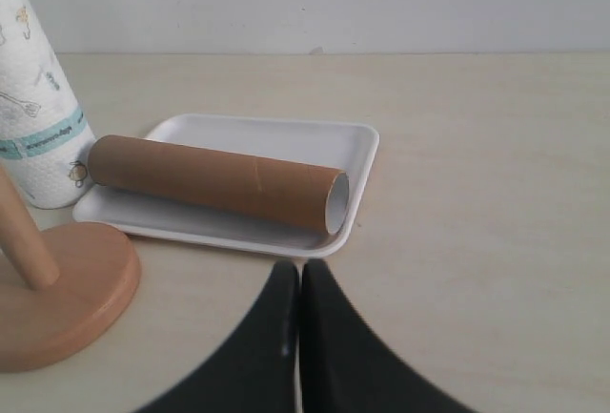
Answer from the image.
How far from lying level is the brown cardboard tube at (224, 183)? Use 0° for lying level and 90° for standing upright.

1 deg

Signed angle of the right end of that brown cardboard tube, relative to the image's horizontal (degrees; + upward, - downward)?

-11

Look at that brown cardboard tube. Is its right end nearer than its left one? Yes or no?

Yes

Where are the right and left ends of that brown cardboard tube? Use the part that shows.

(347, 207) and (88, 156)

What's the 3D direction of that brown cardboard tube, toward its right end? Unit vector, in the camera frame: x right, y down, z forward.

x=0.89, y=0.18, z=-0.43

